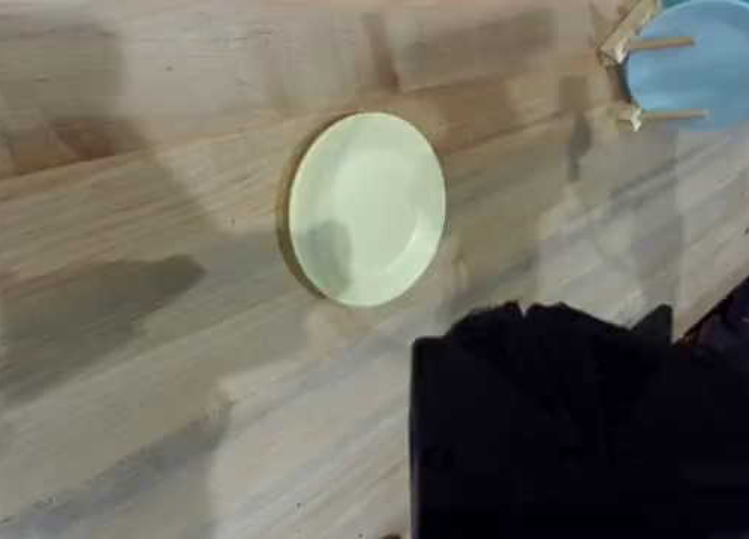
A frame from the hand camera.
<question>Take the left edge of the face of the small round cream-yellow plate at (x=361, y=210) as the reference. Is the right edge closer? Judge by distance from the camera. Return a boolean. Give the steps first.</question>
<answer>Normal (right, down, forward): [0.58, 0.23, -0.78]
Result: False</answer>
